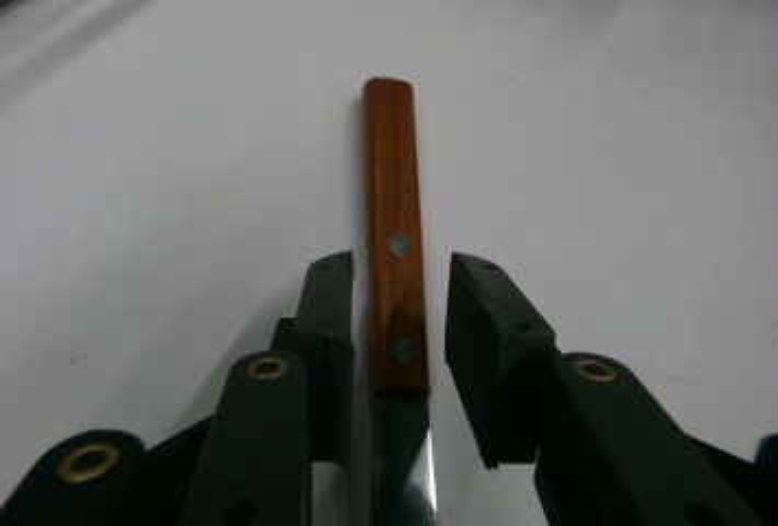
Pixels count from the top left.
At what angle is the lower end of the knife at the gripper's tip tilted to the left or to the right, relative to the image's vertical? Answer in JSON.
{"direction": "right", "degrees": 3}
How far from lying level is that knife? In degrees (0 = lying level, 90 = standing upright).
1°.
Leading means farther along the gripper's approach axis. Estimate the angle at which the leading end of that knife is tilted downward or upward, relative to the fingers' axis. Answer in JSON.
{"direction": "up", "degrees": 46}
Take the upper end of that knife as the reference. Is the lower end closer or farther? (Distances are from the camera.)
Closer.
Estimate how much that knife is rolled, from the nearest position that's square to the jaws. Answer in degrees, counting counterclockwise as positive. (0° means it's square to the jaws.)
1
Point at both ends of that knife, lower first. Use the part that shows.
(407, 524) and (386, 78)
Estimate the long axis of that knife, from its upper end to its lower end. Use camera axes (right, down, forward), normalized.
[0.03, 0.89, -0.45]
